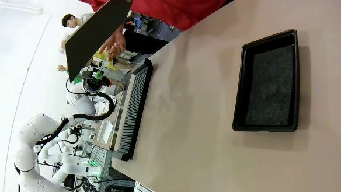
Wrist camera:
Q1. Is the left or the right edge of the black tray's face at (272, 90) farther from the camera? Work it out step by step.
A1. Normal (right, down, forward): [-0.85, -0.32, -0.42]
Result: The left edge.

